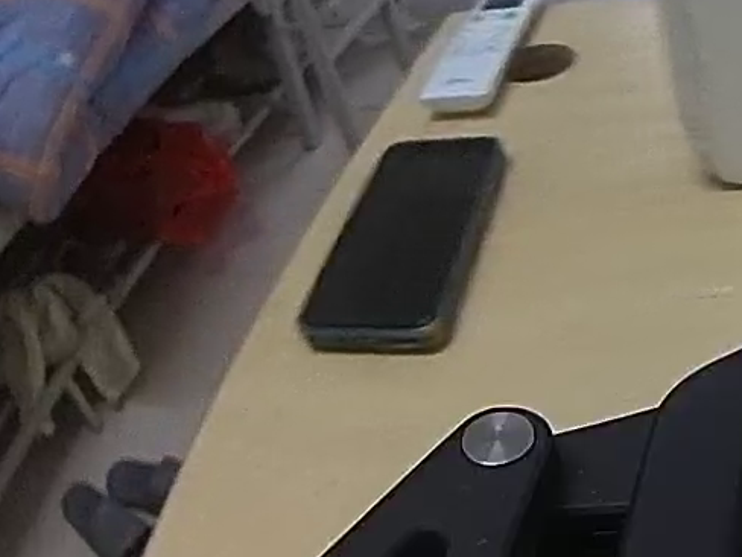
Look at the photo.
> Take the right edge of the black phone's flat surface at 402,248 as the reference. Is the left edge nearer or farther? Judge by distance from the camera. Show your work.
Normal (right, down, forward): [-0.33, -0.77, -0.55]
Result: farther
